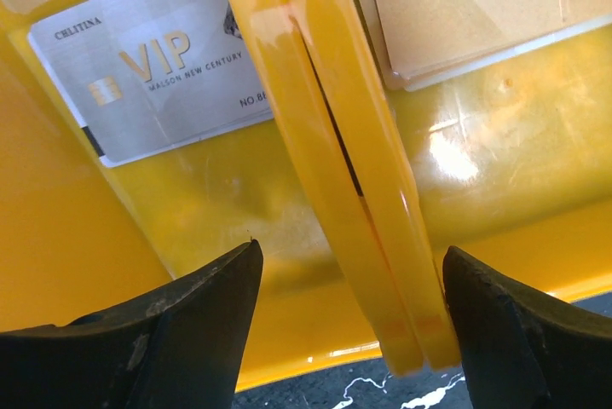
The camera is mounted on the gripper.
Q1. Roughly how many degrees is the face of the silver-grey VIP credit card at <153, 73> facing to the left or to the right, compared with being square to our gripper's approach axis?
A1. 0 degrees

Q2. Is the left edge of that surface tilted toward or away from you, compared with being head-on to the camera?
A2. Away

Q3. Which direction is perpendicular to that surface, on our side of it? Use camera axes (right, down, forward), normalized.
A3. x=-0.12, y=0.41, z=-0.90

